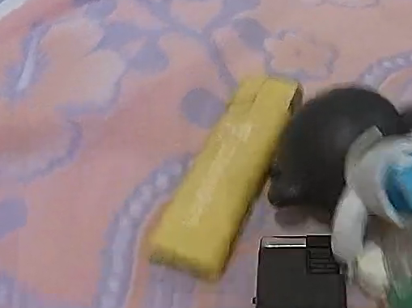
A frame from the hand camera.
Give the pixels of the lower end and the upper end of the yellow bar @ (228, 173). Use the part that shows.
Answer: (176, 273) and (281, 74)
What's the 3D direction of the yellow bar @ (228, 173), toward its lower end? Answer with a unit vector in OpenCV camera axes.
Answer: x=-0.42, y=0.72, z=-0.55
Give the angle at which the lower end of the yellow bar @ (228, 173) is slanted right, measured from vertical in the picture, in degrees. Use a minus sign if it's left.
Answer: -28
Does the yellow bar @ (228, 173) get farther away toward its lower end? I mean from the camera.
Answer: no
